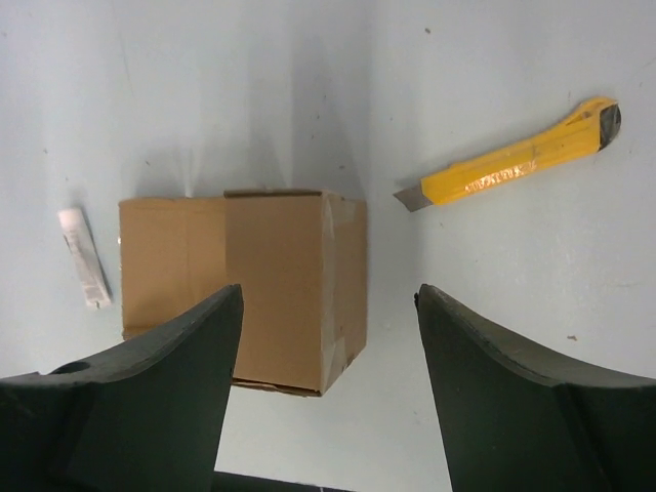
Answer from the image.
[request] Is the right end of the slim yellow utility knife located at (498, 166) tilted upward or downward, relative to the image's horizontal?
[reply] Up.
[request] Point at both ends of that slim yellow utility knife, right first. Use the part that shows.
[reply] (623, 120) and (398, 204)
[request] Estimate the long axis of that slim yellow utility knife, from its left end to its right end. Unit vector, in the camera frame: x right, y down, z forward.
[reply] x=0.90, y=-0.32, z=-0.30
